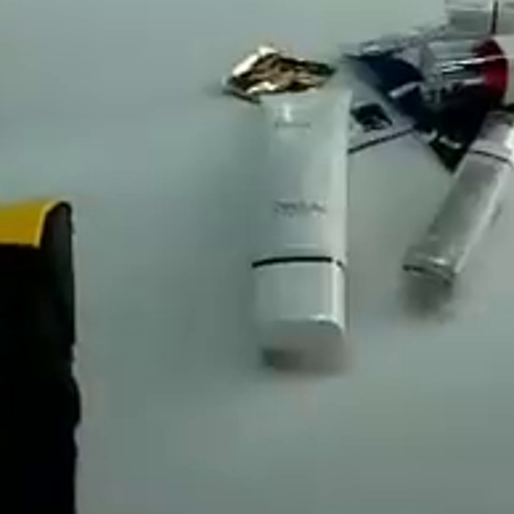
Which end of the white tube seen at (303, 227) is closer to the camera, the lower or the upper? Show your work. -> Ends: upper (313, 88); lower (299, 364)
Axis, lower to upper (right, down, forward): [0.11, -0.77, 0.63]
Result: the lower end
